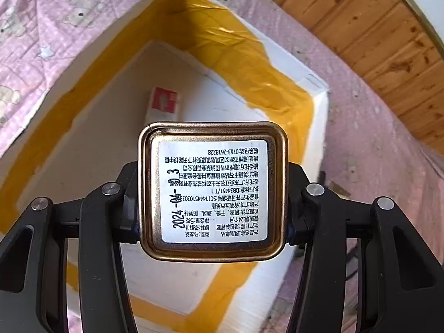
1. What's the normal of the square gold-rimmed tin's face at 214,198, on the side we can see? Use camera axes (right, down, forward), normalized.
(0.09, 0.08, -0.99)
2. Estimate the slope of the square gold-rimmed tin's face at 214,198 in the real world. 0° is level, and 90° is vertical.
24°
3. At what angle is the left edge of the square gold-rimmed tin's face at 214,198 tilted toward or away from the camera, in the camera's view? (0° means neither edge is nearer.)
toward by 4°
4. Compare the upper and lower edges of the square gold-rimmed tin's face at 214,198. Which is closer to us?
upper
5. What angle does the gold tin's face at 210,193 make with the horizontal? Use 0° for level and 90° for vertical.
25°
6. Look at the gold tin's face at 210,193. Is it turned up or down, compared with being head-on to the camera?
down
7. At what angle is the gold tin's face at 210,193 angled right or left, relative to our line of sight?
right by 3°
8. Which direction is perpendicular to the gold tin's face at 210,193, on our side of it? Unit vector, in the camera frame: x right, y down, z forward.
(0.09, 0.08, -0.99)
